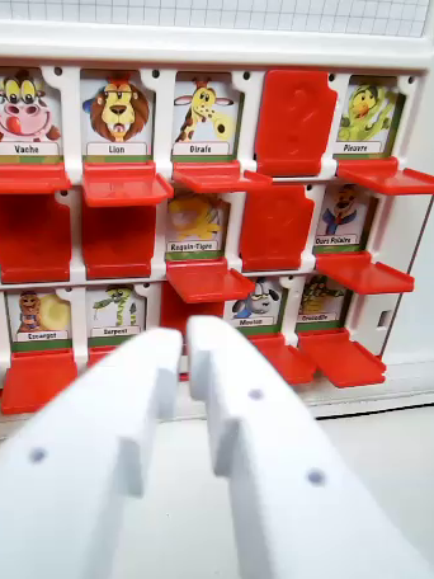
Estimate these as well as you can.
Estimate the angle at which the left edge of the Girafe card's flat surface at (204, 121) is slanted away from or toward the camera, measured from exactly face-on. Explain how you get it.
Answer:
Normal (right, down, forward): [0.33, 0.46, -0.83]
Result: toward by 18 degrees
